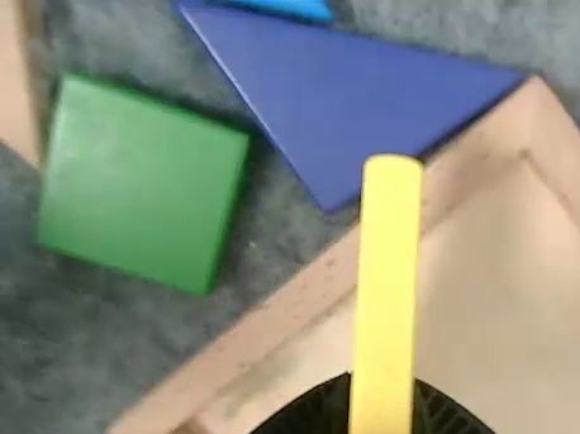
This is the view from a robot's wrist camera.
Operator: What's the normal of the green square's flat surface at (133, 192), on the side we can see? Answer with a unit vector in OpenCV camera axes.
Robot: [-0.18, 0.19, -0.97]
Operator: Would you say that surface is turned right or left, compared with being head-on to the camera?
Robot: Left.
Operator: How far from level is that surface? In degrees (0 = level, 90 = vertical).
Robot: 1°.
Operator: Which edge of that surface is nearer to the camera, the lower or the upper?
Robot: The upper edge.
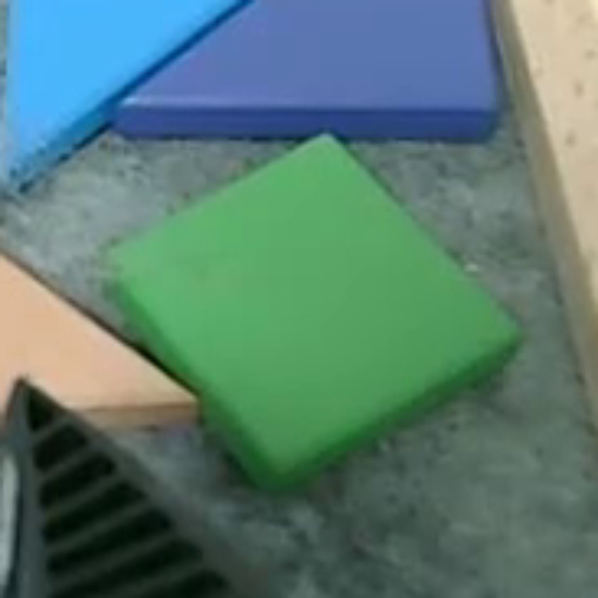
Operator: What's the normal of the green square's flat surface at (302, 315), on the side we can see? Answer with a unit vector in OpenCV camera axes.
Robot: [0.21, -0.36, -0.91]
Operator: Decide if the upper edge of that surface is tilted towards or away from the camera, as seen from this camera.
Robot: Away from the camera.
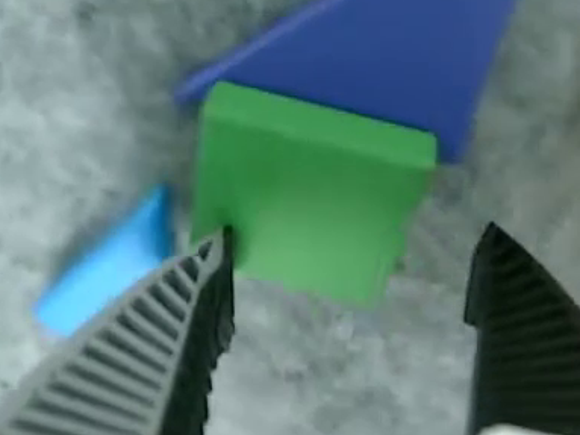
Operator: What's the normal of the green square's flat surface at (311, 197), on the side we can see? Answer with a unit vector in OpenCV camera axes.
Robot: [-0.15, 0.57, -0.81]
